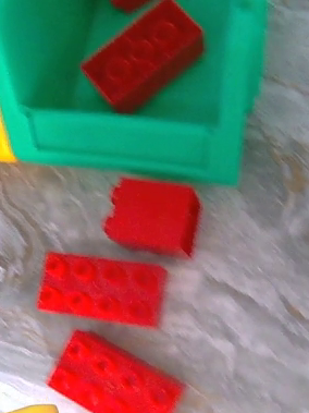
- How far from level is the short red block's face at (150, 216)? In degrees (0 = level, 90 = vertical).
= 2°
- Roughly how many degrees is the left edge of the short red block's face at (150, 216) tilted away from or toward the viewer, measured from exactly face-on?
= Away by 16°
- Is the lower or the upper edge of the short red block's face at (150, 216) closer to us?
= Lower
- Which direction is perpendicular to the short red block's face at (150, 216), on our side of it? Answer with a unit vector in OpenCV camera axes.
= x=-0.25, y=-0.26, z=-0.93
